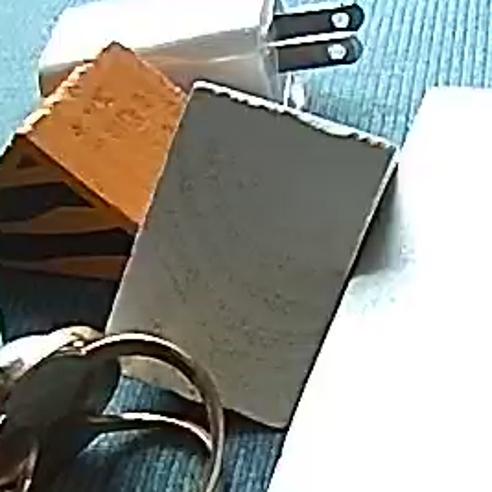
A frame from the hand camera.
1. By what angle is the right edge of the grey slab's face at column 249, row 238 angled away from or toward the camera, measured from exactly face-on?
toward the camera by 8 degrees
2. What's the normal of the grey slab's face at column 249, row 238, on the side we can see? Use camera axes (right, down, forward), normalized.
x=-0.14, y=-0.03, z=-0.99
